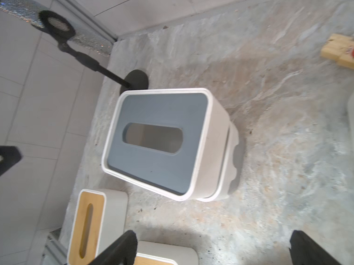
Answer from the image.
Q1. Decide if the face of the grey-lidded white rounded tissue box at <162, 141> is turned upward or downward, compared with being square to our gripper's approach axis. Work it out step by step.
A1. Normal (right, down, forward): (-0.64, -0.24, -0.73)
Fingers: (0.21, -0.37, 0.91)
Result: up

